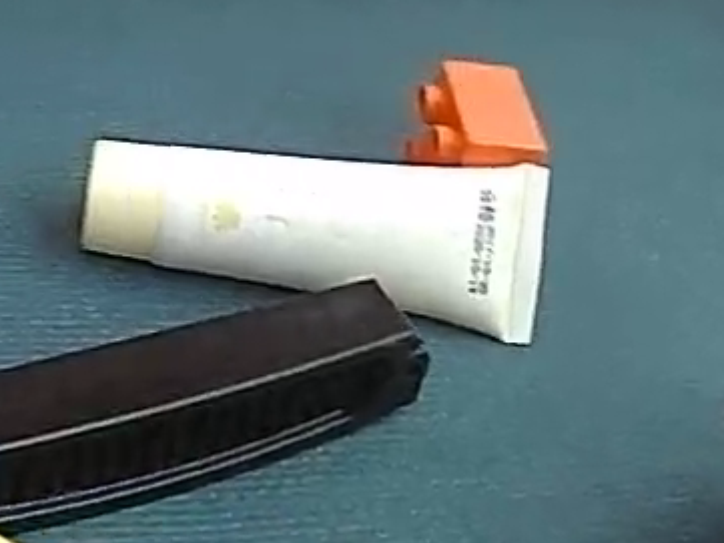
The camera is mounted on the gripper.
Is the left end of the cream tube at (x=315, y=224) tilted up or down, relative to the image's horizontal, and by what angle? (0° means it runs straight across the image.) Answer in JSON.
{"direction": "up", "degrees": 8}

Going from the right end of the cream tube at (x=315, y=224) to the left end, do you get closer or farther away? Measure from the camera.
closer

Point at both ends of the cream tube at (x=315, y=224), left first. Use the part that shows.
(x=85, y=194) and (x=543, y=258)

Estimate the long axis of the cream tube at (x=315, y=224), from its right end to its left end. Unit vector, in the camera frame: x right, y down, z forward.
(-0.96, -0.13, -0.26)

